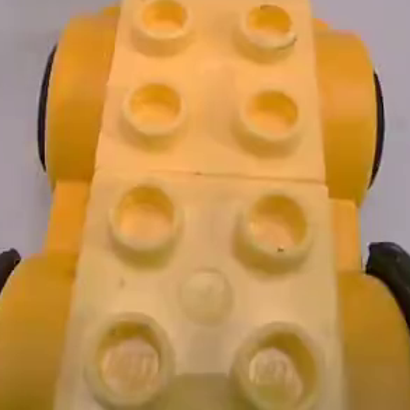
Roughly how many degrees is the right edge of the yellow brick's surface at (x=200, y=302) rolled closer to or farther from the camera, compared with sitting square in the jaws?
farther by 3°
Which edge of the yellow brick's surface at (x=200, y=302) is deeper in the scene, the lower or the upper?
upper
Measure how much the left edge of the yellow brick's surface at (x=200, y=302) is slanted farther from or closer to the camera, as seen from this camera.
closer by 4°
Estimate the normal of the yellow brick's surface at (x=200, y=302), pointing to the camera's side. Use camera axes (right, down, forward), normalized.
(0.07, -0.34, -0.94)
